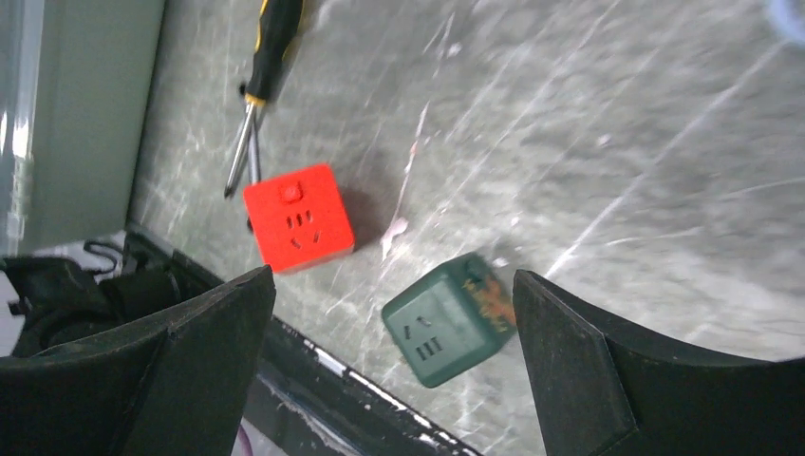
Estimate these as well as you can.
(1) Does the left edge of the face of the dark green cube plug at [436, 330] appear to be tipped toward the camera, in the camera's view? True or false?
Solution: false
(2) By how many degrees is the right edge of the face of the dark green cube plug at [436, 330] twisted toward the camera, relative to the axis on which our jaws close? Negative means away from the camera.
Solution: 27
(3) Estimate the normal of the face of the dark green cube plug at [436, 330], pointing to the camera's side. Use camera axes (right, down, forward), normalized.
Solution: x=-0.48, y=0.09, z=-0.87
